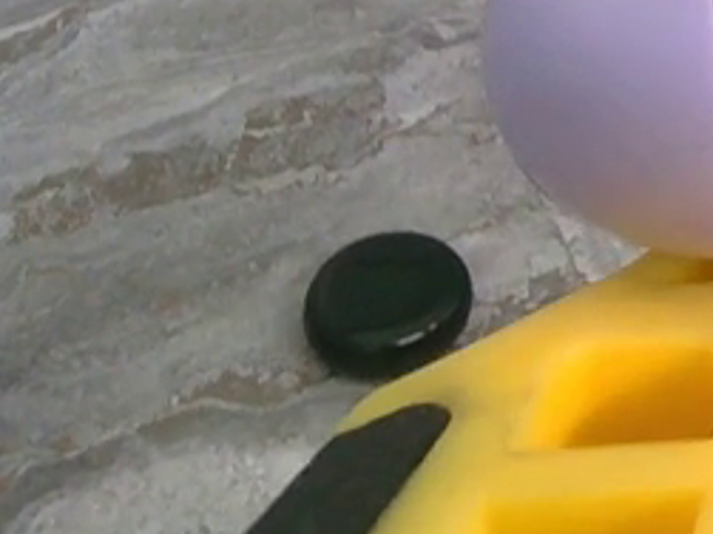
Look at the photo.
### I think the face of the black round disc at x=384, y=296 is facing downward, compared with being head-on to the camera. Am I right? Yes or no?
no

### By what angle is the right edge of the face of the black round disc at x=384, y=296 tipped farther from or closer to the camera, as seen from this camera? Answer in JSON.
{"direction": "closer", "degrees": 2}

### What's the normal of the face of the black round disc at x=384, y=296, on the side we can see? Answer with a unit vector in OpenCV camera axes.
x=-0.04, y=-0.63, z=-0.78

